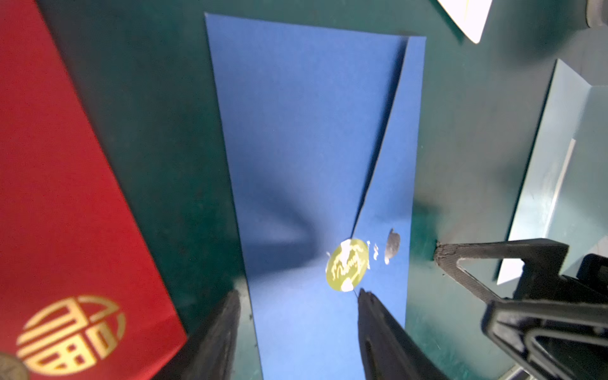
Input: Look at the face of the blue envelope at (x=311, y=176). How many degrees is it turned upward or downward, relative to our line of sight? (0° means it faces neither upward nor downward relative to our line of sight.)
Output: 12 deg down.
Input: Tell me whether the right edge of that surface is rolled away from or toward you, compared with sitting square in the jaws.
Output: Away.
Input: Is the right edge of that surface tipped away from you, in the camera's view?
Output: Yes.
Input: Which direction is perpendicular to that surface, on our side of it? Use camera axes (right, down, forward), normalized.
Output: [0.46, 0.23, -0.86]
